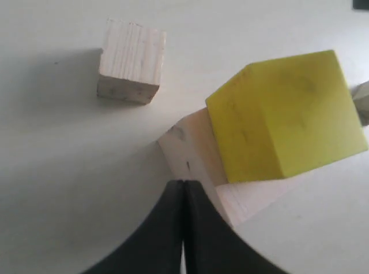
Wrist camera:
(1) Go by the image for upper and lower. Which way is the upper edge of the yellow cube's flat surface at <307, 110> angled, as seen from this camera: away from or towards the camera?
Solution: Away from the camera
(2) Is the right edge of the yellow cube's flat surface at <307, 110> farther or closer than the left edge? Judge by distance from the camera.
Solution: Farther
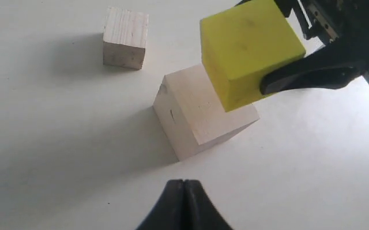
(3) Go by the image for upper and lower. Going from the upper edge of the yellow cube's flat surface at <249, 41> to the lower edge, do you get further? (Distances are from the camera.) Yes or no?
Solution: No
